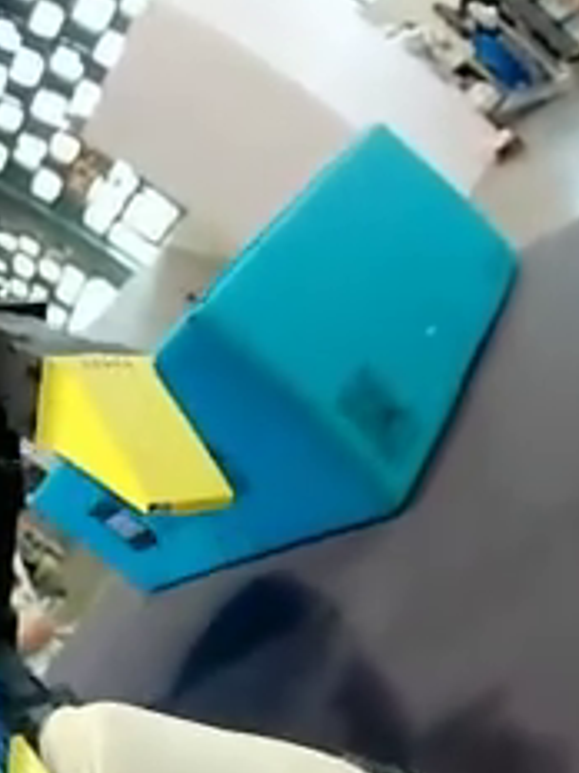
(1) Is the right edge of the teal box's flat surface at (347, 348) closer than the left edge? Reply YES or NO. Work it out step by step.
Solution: Normal (right, down, forward): x=0.55, y=-0.38, z=-0.74
Result: NO
